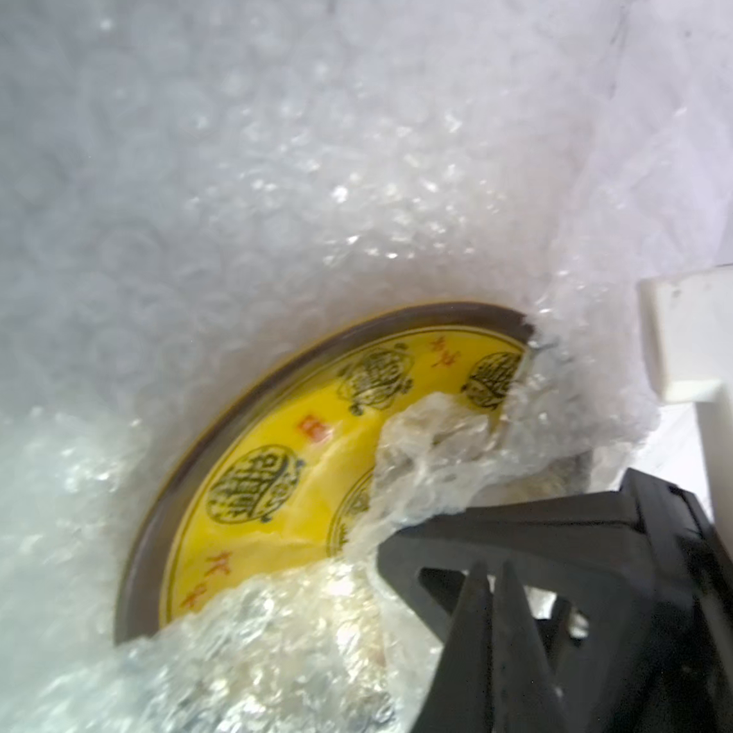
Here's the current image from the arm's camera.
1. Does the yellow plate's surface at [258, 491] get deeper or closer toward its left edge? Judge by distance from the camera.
closer
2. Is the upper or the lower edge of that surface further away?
the lower edge
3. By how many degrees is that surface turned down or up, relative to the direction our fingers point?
0 degrees
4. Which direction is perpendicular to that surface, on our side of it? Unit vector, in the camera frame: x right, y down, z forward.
(0.34, 0.41, -0.85)
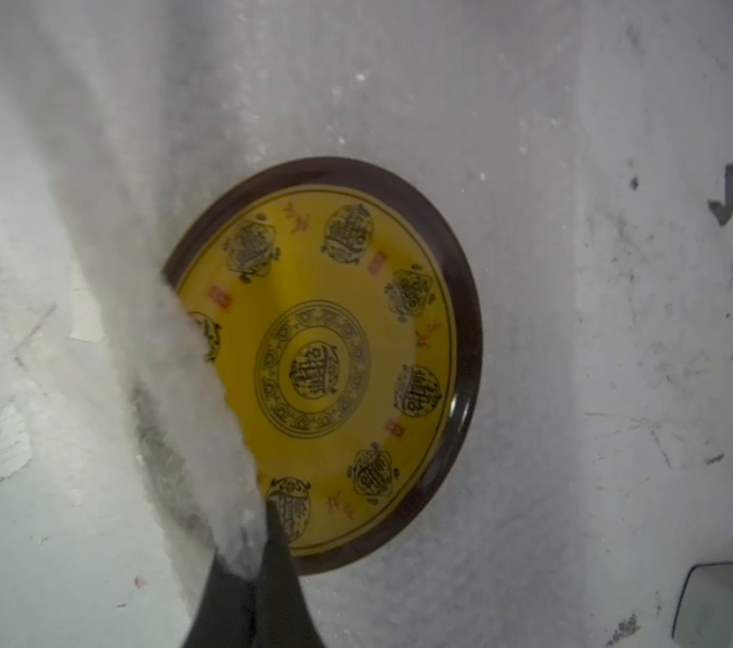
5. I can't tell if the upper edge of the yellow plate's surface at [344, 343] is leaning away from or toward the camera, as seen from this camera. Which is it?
toward the camera
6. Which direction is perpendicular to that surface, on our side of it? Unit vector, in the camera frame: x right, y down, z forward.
(0.47, 0.10, -0.88)
